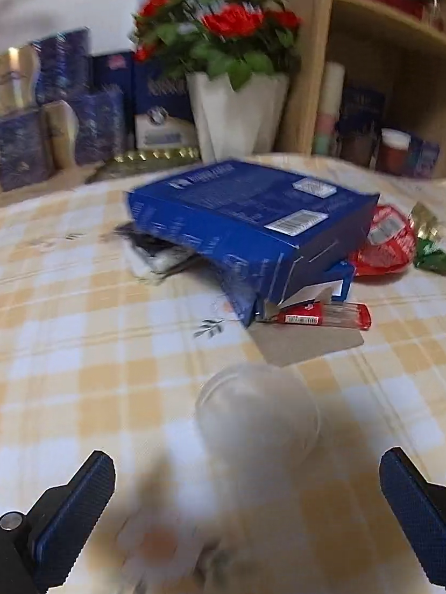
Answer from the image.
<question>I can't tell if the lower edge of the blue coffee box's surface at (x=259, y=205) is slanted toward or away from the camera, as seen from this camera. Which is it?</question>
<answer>Toward.</answer>
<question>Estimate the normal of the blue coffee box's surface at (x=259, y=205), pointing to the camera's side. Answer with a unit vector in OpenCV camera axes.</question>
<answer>x=-0.05, y=-0.79, z=-0.61</answer>
